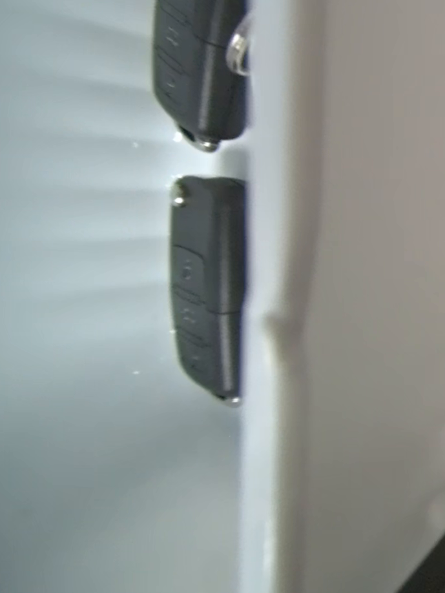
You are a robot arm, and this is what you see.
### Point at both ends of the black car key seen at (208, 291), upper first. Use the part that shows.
(203, 176) and (212, 407)

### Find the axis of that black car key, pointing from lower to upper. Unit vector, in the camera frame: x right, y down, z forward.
x=-0.06, y=-0.97, z=-0.23

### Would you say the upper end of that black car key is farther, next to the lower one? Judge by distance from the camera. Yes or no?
No.

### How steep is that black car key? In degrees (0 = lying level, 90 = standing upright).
1 degree.

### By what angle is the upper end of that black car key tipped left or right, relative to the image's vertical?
2 degrees left.

